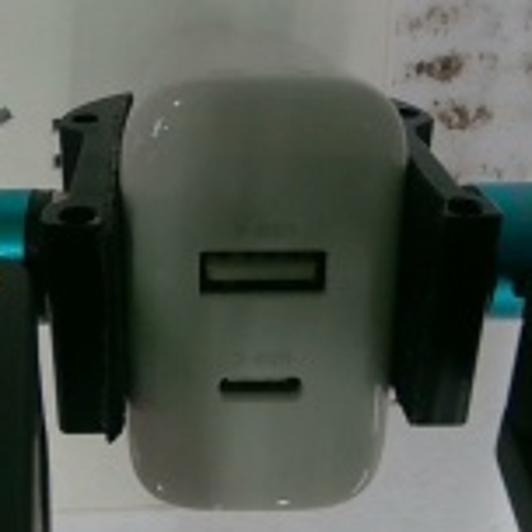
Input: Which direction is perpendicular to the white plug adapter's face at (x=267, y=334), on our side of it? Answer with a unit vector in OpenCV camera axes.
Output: [0.15, 0.34, -0.93]
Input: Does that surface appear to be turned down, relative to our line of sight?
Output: yes
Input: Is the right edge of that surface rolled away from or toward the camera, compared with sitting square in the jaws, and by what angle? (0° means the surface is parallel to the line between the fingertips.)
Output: away by 1°
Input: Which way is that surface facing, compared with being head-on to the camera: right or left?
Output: right
